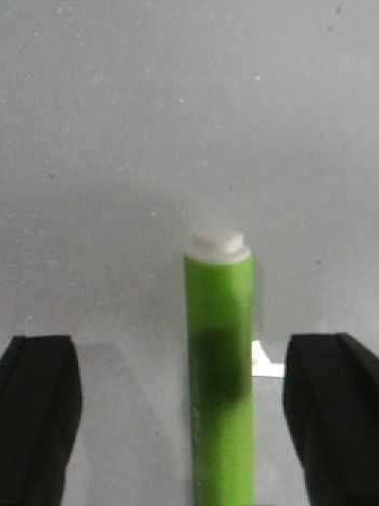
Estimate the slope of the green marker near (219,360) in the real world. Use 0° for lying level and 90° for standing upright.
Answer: 0 deg
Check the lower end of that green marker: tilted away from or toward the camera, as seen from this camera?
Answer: away
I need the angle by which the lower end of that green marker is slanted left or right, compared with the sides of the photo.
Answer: 1 deg right
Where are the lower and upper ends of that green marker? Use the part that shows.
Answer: (222,505) and (217,231)
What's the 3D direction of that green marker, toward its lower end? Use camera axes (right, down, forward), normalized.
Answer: [0.02, 0.97, 0.24]
